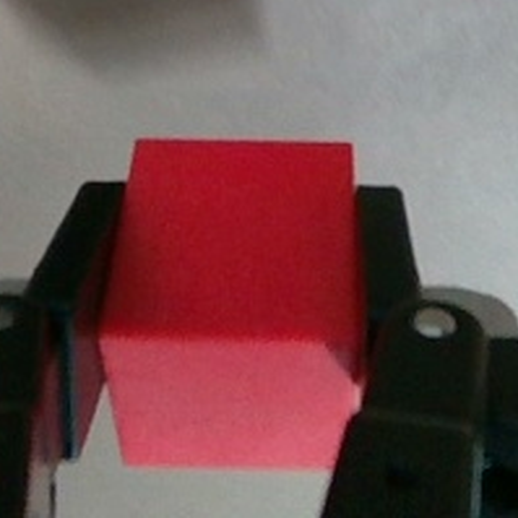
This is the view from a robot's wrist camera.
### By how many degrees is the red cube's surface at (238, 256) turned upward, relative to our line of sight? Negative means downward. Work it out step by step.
Normal (right, down, forward): x=-0.03, y=-0.58, z=-0.82
Result: 35

